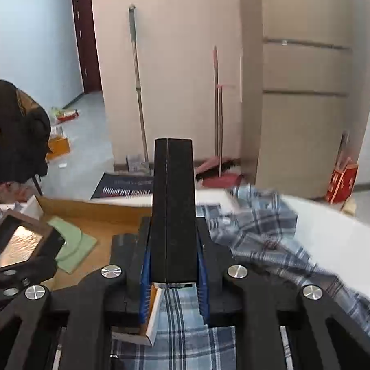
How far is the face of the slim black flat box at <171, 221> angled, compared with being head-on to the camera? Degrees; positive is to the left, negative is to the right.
-12
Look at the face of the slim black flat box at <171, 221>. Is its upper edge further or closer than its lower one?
Further
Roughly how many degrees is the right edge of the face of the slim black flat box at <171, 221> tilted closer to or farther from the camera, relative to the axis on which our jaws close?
11 degrees farther
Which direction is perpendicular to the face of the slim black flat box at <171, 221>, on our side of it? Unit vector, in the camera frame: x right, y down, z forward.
[0.25, -0.41, -0.88]
